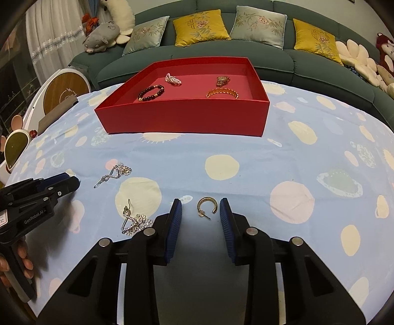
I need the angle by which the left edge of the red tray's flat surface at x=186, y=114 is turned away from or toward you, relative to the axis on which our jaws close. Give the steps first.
Normal (right, down, forward): [-0.18, 0.78, -0.60]
Line between the fingertips: [1.00, 0.00, -0.02]
Result: away by 9°

